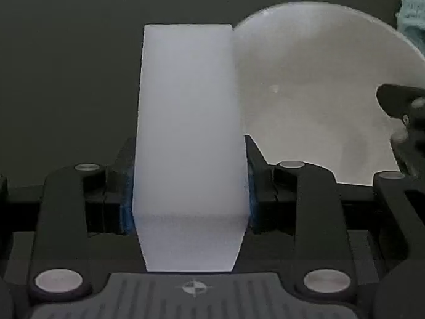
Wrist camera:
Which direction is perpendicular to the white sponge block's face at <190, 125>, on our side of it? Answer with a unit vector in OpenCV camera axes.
x=0.04, y=-0.49, z=-0.87
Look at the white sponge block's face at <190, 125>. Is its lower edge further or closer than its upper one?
Closer
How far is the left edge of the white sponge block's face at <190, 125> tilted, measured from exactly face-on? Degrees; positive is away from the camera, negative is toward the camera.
0
